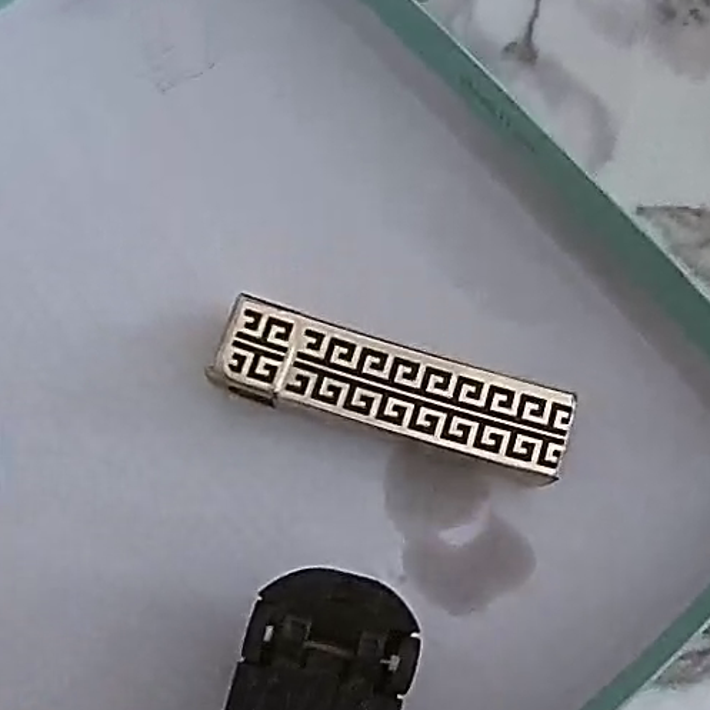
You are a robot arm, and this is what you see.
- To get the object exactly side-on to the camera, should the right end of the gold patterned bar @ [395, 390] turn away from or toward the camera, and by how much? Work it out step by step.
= Ends: right [571, 441]; left [222, 333]
Axis, left to right (right, down, forward): (0.95, 0.31, -0.06)
Result: 0°
